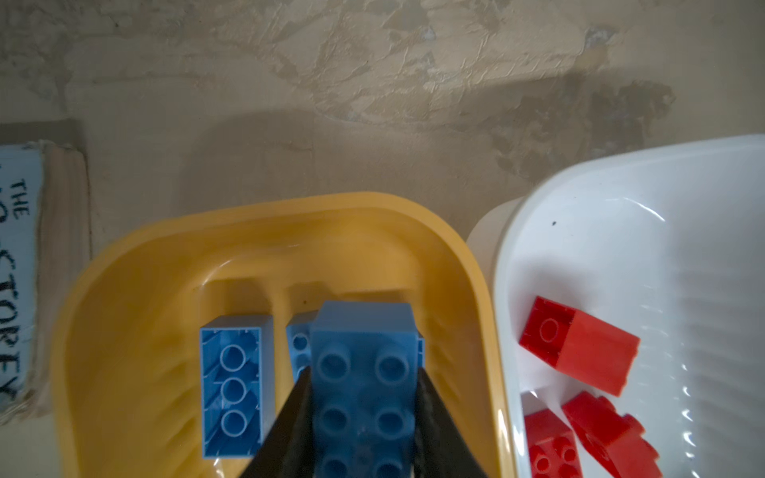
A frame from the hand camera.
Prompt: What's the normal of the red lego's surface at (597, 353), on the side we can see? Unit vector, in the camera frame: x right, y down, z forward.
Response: [0.09, 0.07, -0.99]

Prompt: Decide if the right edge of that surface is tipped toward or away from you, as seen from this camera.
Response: Away.

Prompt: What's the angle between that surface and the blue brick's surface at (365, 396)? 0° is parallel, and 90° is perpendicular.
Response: 3°.

